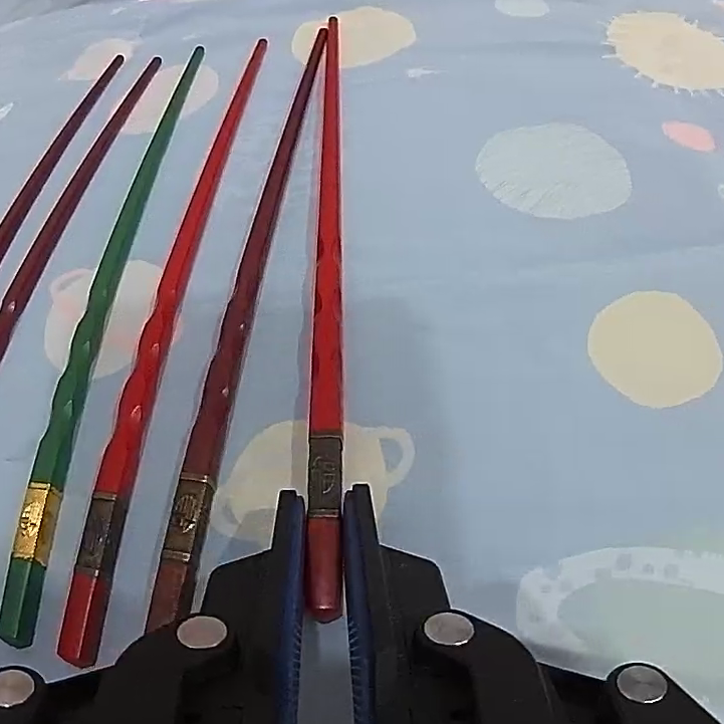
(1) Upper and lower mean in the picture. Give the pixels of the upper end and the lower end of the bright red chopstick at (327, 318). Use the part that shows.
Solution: (332, 17) and (323, 621)
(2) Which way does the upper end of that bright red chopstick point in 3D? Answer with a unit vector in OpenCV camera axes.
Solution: [-0.02, -0.84, 0.54]
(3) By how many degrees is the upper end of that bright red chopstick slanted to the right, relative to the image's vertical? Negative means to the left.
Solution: 1
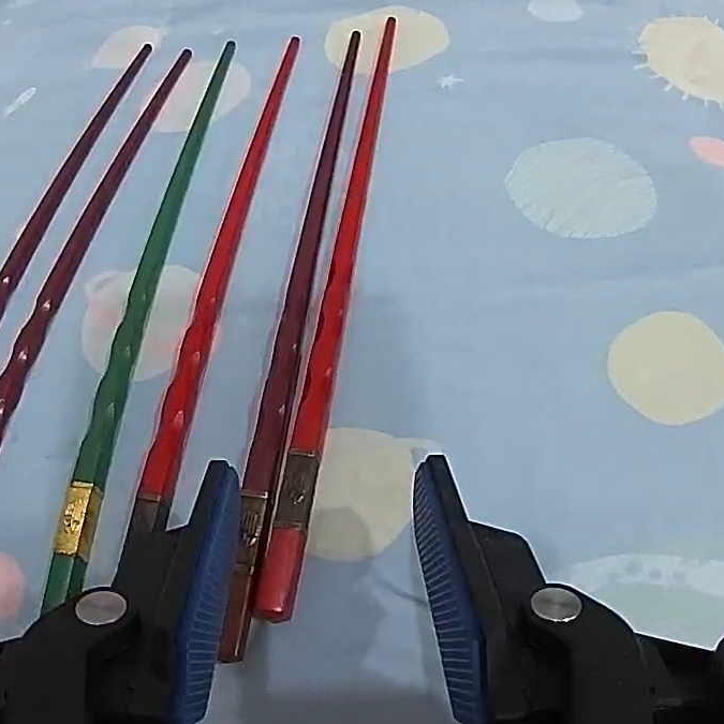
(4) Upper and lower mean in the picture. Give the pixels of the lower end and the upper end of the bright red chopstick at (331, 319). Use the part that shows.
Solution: (270, 622) and (391, 17)
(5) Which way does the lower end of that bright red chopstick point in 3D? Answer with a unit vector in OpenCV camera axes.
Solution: [-0.14, 0.84, -0.53]
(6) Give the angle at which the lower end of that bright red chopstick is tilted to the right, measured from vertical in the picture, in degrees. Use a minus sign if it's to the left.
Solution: -11
